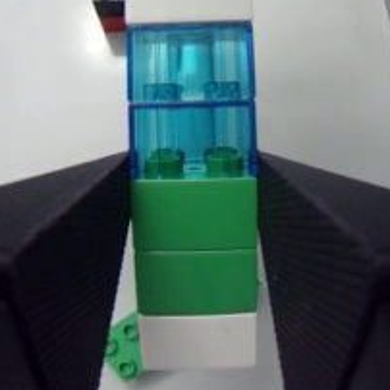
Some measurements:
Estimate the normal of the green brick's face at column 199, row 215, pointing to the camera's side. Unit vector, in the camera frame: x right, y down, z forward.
[-0.04, 0.23, -0.97]

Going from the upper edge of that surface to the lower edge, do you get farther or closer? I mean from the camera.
farther

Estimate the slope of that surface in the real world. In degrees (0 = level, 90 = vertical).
22°

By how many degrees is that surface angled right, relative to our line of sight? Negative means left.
-1

